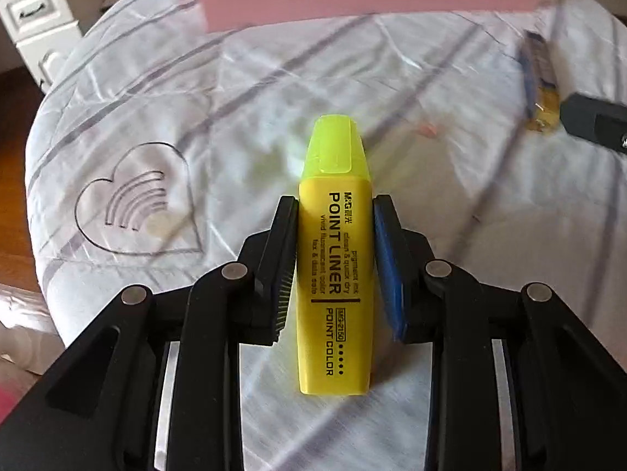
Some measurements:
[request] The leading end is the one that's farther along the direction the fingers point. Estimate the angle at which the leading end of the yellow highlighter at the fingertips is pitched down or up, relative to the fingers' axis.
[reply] up by 42°
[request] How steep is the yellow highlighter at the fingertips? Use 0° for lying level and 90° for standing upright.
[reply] 10°
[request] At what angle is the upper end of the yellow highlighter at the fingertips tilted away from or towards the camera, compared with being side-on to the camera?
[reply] away from the camera by 11°
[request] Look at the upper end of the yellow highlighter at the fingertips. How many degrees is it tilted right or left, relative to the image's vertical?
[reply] 0°
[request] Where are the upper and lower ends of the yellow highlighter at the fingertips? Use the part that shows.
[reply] (335, 114) and (334, 396)
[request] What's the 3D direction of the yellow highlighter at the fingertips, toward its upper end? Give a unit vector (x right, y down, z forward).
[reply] (0.03, -0.97, 0.23)
